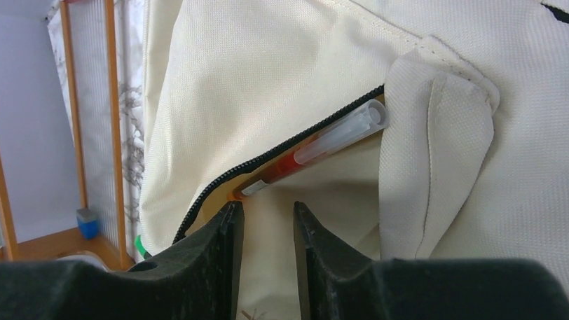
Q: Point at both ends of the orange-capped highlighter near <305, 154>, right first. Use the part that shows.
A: <385, 108> and <228, 198>
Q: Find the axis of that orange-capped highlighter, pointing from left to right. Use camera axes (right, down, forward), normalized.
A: [0.64, -0.38, -0.66]
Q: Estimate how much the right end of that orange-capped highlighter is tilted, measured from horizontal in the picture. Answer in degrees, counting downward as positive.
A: -30
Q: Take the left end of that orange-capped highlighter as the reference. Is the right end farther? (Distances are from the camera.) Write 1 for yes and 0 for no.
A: 0
